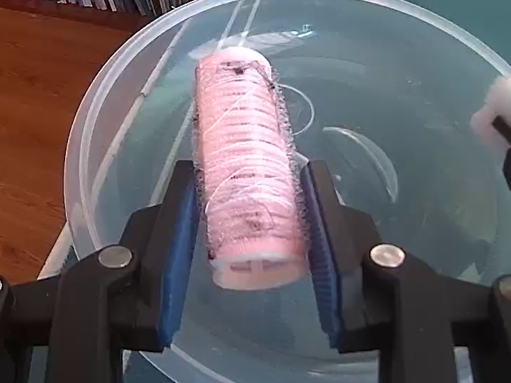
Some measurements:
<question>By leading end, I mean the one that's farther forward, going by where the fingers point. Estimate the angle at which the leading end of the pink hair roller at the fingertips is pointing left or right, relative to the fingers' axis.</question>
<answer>8° left</answer>
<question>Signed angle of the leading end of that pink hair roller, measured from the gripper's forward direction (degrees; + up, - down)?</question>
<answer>28</answer>
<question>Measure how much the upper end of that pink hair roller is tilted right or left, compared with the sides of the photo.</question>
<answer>8° left</answer>
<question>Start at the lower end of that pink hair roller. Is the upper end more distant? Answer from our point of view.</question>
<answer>yes</answer>
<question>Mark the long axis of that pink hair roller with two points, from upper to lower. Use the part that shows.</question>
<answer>(229, 44) and (264, 290)</answer>
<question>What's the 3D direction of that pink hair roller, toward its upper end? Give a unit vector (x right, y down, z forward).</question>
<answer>(-0.13, -0.86, 0.49)</answer>
